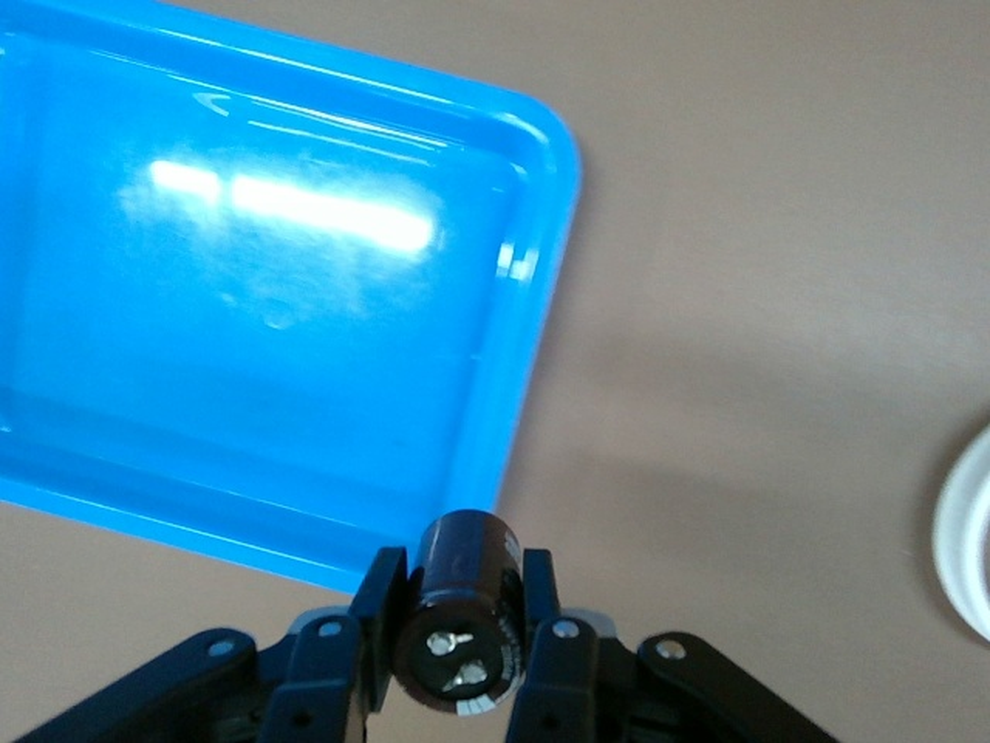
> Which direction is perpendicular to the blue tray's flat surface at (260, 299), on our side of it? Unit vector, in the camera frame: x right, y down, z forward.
(-0.05, 0.14, -0.99)
